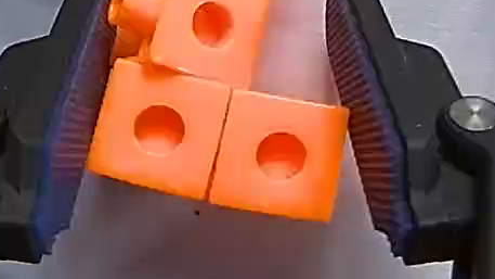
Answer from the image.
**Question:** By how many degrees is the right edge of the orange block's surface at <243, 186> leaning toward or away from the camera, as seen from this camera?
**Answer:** 10 degrees away

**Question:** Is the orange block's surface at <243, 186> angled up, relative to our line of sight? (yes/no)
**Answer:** no

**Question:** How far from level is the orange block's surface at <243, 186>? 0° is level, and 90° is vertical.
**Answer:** 20 degrees

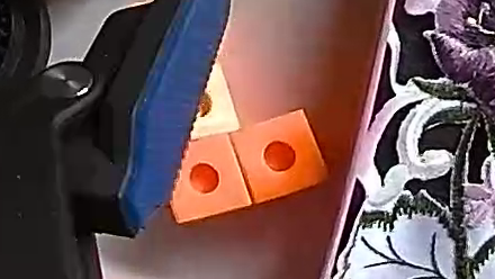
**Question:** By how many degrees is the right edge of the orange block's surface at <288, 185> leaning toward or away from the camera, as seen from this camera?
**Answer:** 5 degrees toward

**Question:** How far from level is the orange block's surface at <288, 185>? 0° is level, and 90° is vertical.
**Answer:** 2 degrees

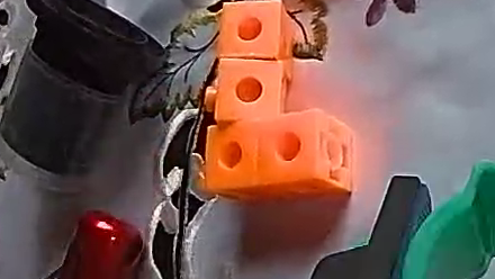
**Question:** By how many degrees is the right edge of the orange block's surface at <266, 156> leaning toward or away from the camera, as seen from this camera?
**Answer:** 33 degrees toward

